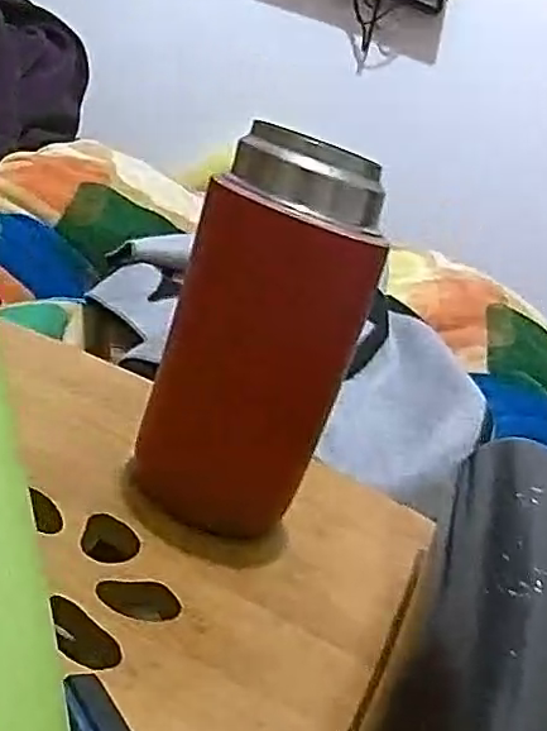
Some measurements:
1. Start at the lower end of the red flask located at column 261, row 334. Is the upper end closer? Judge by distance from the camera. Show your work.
Ends: upper column 323, row 140; lower column 183, row 525
Axis, lower to upper (right, down, forward): [0.38, -0.87, -0.31]
Result: yes
